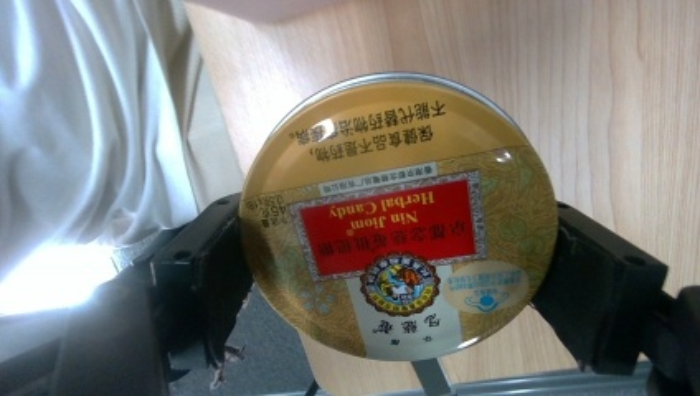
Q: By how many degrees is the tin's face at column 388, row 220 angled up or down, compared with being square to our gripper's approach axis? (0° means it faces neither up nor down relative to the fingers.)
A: 2 deg down
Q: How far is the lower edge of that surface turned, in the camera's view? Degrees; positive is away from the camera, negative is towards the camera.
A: 23
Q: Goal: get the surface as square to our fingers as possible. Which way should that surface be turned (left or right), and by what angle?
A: turn it 5 deg right
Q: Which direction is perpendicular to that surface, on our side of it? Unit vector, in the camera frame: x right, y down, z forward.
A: (-0.08, 0.34, -0.94)
